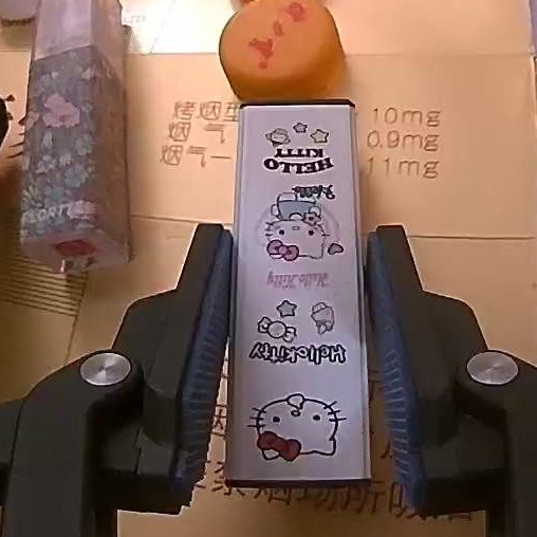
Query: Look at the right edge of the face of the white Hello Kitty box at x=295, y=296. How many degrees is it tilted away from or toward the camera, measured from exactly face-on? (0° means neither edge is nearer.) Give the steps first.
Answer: Normal (right, down, forward): x=-0.10, y=-0.32, z=-0.94
Result: 4° toward.
